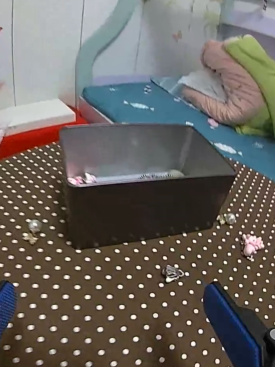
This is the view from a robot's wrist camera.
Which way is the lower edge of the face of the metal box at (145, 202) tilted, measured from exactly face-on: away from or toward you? Away.
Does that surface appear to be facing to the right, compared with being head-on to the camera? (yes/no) Yes.
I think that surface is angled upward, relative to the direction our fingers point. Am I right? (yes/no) No.
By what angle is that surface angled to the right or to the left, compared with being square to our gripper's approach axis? Right by 15 degrees.
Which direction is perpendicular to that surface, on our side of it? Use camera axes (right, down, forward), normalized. x=0.30, y=0.61, z=-0.73
